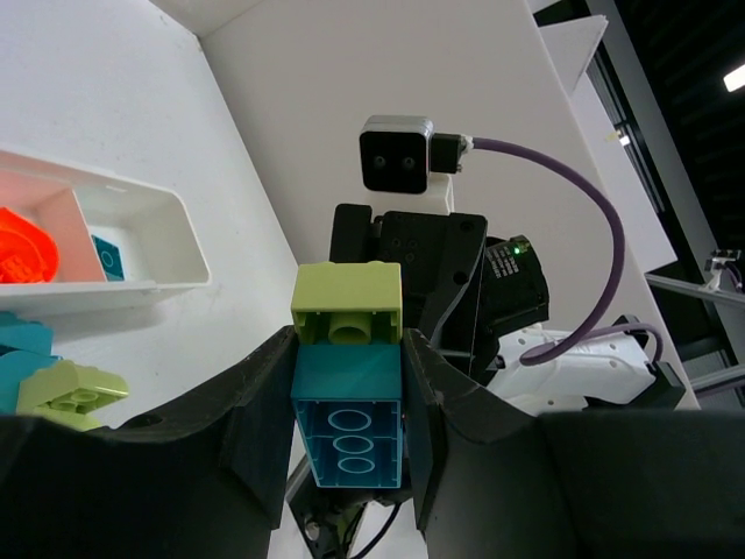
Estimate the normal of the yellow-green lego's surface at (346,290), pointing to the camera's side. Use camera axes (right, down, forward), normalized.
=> [-0.06, -0.73, -0.68]
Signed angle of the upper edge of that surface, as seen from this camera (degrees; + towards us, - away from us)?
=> -46
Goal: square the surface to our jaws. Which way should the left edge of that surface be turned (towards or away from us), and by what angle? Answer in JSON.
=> {"turn": "towards", "degrees": 3}
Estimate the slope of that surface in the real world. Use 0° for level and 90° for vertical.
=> 68°.
